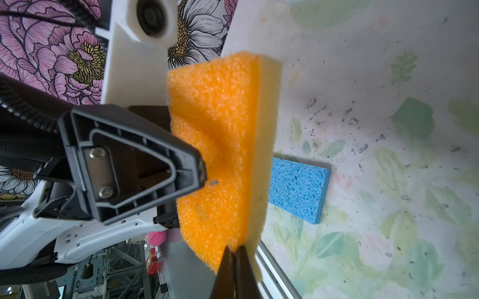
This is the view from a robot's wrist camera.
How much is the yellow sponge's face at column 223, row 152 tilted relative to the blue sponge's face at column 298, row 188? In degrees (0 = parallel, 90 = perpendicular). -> 19 deg
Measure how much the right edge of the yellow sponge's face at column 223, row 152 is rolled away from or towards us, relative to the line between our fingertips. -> towards us by 40 deg
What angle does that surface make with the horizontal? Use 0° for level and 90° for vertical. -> 19 deg
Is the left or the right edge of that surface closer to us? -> the right edge
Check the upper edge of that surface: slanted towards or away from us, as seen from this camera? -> towards us
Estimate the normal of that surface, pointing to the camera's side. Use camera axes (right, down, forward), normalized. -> (-0.61, 0.11, -0.79)
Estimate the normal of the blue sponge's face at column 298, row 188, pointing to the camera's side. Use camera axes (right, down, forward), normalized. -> (-0.76, -0.14, -0.63)
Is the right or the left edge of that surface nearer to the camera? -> the right edge
